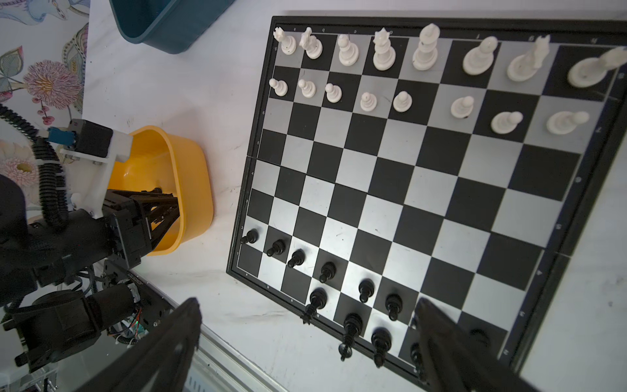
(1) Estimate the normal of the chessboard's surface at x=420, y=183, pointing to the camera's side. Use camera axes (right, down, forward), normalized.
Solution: x=-0.37, y=0.10, z=-0.92
